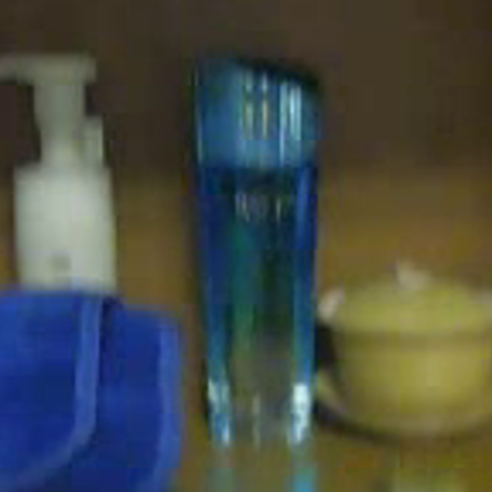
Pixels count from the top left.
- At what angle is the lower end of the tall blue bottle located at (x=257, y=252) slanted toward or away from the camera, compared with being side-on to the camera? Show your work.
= Ends: lower (x=260, y=446); upper (x=253, y=59)
Axis, upper to lower (right, down, forward): x=0.02, y=0.94, z=0.33
Result: Away from the camera by 21°.
